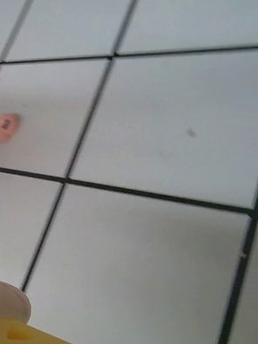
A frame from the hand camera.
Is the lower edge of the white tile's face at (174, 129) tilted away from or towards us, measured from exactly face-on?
Towards

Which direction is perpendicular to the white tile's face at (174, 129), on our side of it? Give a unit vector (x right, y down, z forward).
(-0.16, -0.47, -0.87)

